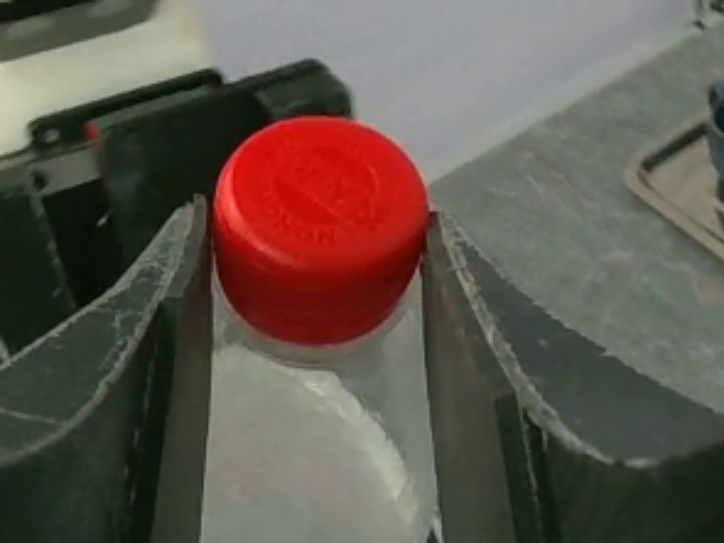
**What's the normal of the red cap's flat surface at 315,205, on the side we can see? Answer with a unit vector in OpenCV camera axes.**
x=0.11, y=-0.55, z=-0.83

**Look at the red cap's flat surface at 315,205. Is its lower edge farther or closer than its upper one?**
closer

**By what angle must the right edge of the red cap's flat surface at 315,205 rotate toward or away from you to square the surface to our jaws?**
turn it 5° toward me

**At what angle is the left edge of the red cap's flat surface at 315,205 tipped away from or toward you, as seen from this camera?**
5° toward

